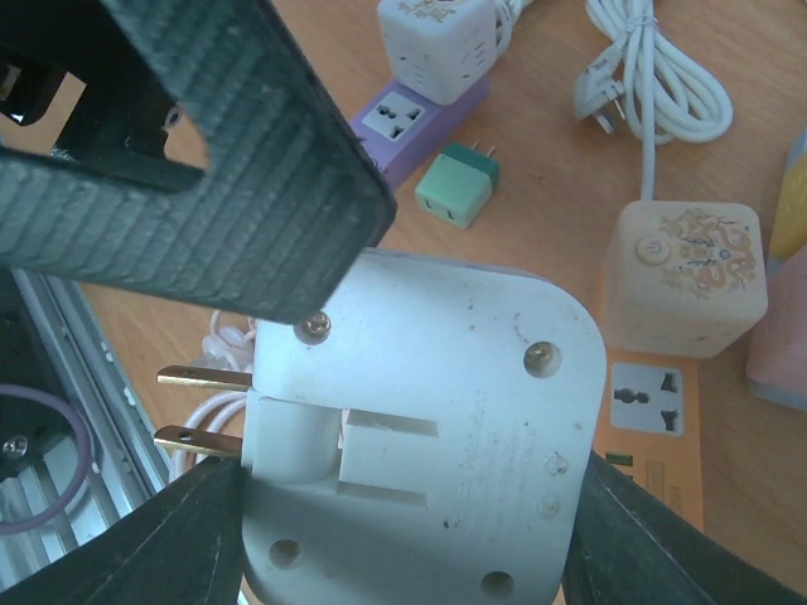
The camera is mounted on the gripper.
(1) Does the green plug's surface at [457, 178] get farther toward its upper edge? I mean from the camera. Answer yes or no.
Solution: Yes
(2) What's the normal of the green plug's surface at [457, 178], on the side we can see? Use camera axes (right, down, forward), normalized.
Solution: [-0.18, -0.34, -0.92]
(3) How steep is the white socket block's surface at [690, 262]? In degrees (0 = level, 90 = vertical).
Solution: 2°
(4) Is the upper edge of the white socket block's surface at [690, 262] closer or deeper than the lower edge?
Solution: Deeper
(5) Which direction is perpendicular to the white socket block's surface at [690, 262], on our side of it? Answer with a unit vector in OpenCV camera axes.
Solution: [-0.21, -0.39, -0.90]
